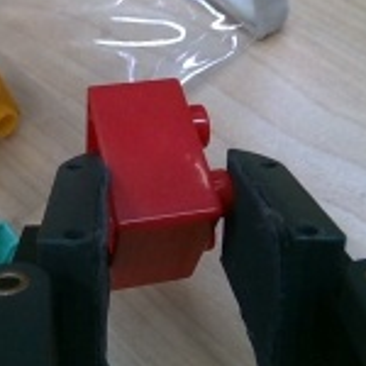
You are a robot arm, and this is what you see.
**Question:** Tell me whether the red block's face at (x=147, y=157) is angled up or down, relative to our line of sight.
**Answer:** up

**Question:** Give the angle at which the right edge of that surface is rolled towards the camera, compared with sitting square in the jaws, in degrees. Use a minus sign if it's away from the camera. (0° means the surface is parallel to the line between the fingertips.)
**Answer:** 3

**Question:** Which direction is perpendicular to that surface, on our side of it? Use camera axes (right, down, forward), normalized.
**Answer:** [0.05, -0.56, -0.82]

